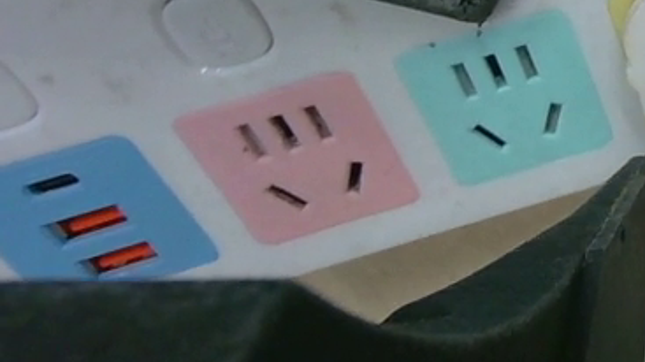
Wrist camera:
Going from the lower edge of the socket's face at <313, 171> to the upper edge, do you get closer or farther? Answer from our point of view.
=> closer
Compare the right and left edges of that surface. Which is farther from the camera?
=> left
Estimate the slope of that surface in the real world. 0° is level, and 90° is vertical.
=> 49 deg
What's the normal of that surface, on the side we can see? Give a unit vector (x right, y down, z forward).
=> (-0.25, 0.59, -0.77)
